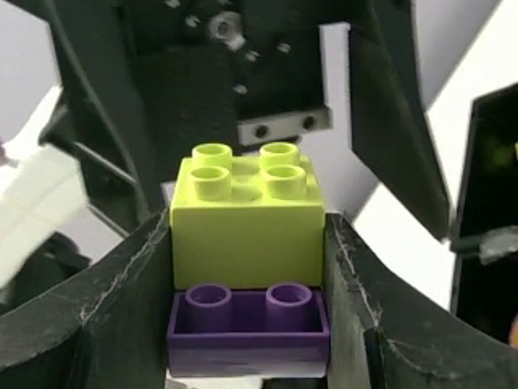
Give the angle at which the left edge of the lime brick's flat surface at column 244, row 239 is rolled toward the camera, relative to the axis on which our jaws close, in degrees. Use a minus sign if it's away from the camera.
3
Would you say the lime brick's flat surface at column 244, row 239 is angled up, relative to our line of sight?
no
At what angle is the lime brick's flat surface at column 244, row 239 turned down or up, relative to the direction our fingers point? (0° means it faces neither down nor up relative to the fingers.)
up by 36 degrees
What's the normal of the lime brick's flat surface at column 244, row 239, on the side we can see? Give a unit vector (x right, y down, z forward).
(0.01, 0.32, -0.95)
